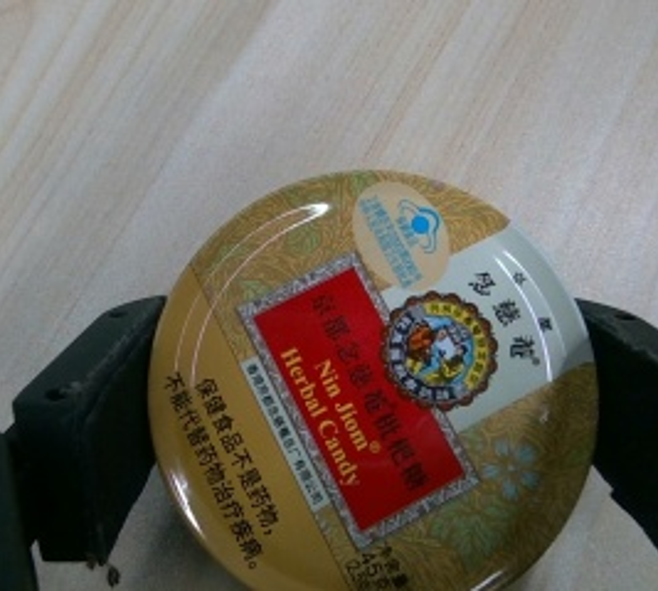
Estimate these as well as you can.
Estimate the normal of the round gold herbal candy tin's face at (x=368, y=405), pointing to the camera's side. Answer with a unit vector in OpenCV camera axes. [0.04, -0.18, -0.98]
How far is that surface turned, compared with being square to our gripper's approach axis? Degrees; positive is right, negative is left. 1
